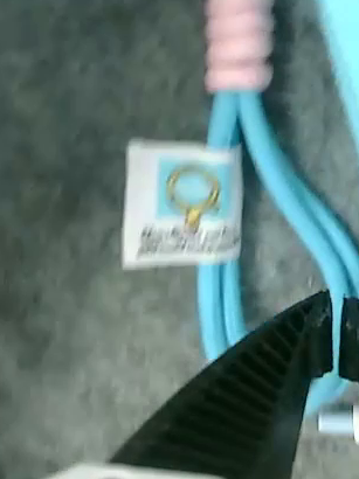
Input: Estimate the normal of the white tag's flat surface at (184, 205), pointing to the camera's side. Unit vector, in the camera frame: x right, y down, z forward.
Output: (-0.33, 0.31, -0.89)
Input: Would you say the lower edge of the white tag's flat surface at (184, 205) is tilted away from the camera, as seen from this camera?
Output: yes
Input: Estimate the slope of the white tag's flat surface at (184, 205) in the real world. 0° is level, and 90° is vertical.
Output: 2°
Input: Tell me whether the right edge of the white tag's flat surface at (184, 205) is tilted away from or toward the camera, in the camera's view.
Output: toward
